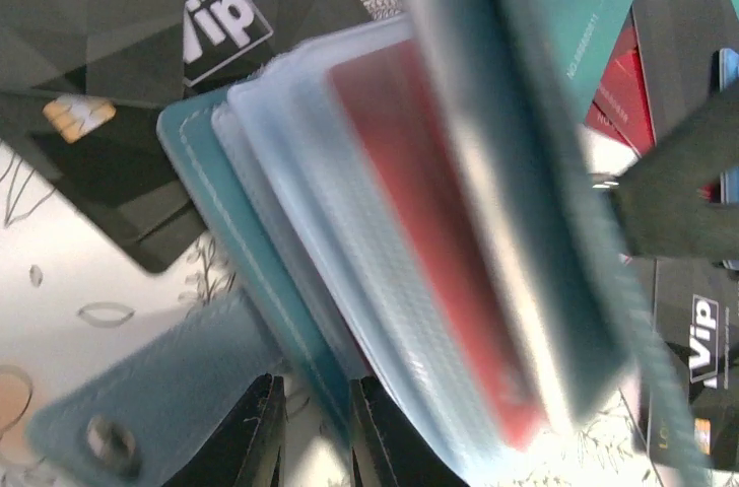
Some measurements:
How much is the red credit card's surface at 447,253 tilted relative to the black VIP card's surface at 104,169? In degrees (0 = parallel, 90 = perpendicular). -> 2 degrees.
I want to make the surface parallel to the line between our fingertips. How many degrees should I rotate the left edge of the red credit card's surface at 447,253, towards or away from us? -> Turn it 21 degrees away from us.
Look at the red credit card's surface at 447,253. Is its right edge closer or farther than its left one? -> Farther.
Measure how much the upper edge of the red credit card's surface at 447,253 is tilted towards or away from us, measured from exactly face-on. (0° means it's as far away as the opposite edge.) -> 1 degree away.
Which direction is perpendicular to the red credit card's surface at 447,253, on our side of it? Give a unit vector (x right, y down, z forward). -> (0.45, -0.03, -0.89)
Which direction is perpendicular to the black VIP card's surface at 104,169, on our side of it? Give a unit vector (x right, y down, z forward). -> (0.48, -0.06, -0.88)
